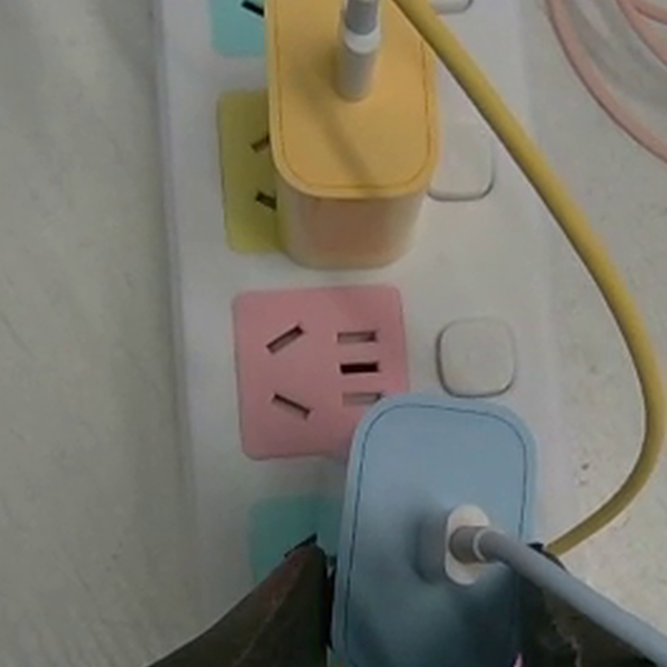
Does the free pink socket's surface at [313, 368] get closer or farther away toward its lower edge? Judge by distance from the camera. closer
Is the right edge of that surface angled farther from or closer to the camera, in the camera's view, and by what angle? 0°
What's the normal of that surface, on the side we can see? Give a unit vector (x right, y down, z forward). [0.02, -0.23, -0.97]
